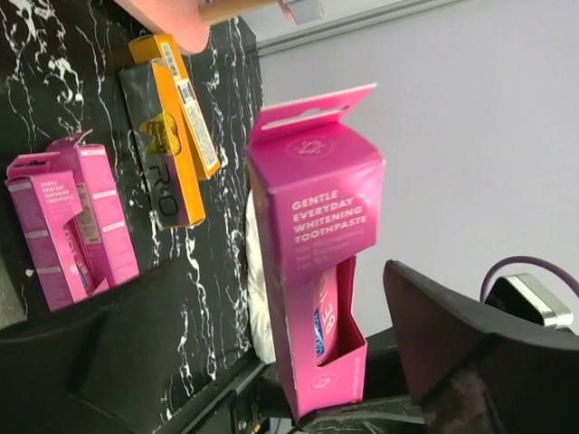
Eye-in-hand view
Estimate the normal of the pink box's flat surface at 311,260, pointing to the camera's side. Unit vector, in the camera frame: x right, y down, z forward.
[0.29, 0.56, -0.78]
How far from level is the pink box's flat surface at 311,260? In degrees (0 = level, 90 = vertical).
64°
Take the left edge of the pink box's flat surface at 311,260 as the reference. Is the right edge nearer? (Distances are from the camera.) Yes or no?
No
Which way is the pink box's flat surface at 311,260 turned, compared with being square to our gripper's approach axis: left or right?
Right
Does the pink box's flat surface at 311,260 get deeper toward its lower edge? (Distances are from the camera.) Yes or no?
Yes
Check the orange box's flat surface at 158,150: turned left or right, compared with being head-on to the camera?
Left
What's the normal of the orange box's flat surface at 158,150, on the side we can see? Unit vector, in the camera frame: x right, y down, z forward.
[-0.30, 0.22, -0.93]
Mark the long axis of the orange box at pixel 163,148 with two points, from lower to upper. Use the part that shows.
181,227 and 143,60
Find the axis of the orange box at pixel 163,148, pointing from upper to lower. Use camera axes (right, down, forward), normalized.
[0.18, 0.97, 0.15]
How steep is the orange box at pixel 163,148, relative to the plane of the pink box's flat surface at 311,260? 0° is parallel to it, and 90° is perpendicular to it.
29°
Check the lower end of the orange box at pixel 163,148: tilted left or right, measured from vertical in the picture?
Right
